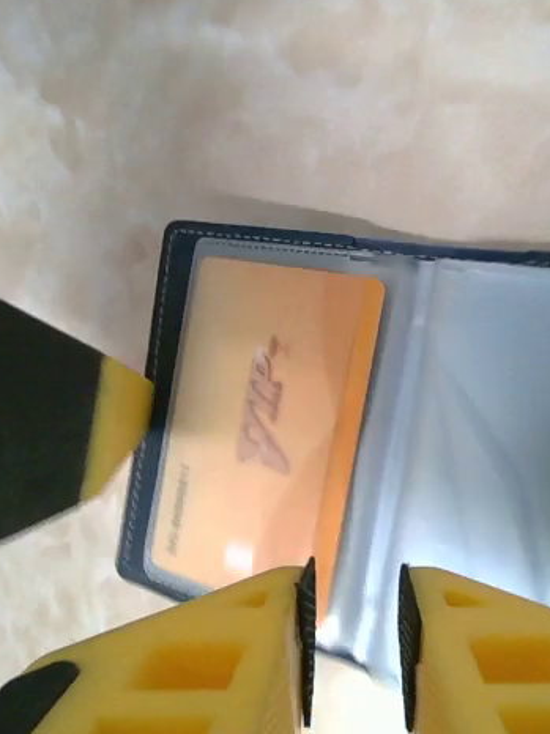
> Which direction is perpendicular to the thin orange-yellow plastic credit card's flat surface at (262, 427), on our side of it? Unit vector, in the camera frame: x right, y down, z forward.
(-0.56, -0.04, -0.83)
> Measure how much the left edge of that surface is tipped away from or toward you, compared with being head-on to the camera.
35 degrees away
